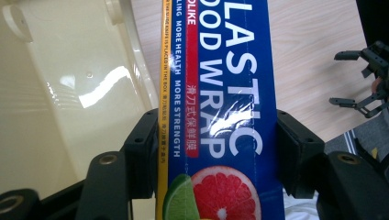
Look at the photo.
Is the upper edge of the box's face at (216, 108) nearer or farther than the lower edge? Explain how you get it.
Normal (right, down, forward): [0.06, -0.24, -0.97]
Result: farther

